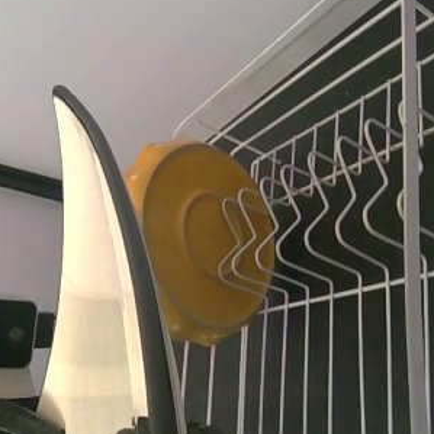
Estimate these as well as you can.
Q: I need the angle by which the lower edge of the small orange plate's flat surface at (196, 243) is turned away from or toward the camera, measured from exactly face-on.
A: 10° toward the camera.
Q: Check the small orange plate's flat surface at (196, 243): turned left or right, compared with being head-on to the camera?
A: Right.
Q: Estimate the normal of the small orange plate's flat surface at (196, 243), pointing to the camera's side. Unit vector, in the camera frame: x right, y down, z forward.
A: x=0.66, y=-0.17, z=-0.73
